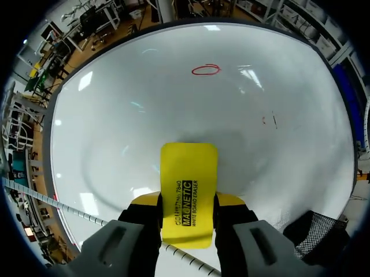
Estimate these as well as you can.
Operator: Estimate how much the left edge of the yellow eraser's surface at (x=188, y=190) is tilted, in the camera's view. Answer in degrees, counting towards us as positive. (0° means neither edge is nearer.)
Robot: 1
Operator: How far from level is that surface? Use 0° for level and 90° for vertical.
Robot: 6°.
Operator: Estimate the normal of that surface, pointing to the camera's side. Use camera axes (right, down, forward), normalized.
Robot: (0.00, -0.22, -0.98)
